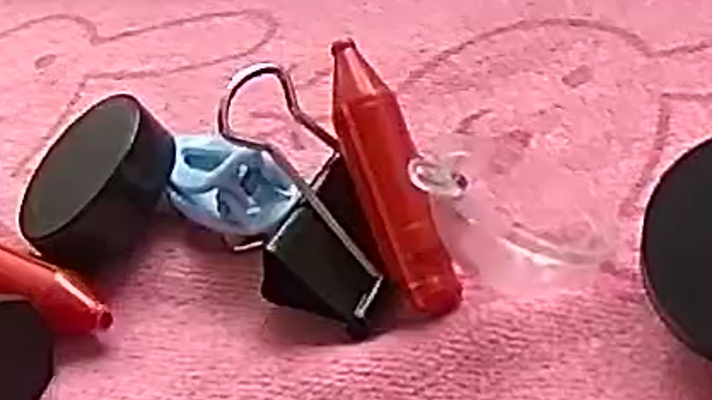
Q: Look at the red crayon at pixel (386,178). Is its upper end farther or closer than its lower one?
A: farther
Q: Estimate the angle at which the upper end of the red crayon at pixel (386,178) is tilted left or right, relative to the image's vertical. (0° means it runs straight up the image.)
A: left by 19°
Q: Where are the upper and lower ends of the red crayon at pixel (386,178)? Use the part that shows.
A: (340,38) and (436,316)
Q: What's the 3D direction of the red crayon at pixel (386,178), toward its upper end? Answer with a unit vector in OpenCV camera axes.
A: x=-0.32, y=-0.90, z=0.30
